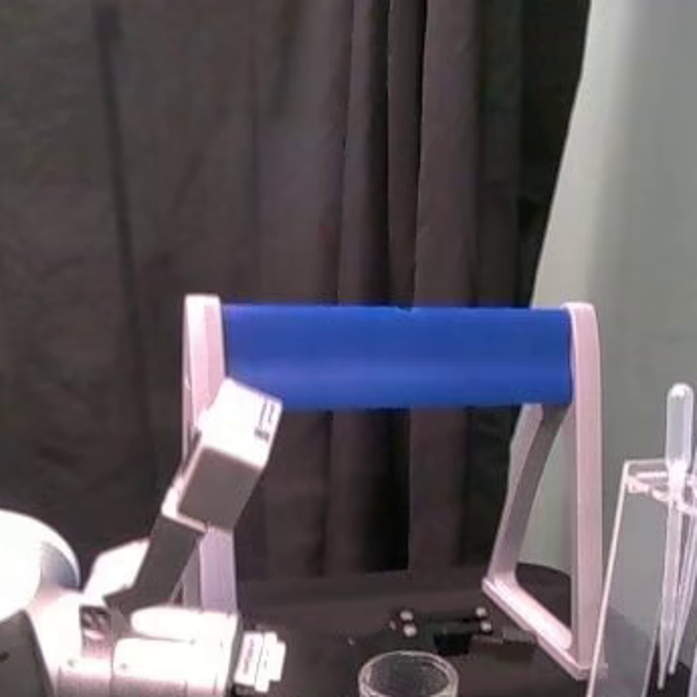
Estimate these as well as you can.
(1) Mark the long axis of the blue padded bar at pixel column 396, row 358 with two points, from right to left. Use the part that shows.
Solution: column 573, row 358 and column 223, row 359
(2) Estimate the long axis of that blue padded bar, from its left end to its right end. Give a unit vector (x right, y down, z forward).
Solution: [0.95, 0.00, 0.32]
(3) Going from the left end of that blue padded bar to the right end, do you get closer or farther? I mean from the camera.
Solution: Farther.
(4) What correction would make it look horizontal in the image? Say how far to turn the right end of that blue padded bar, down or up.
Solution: 0°.
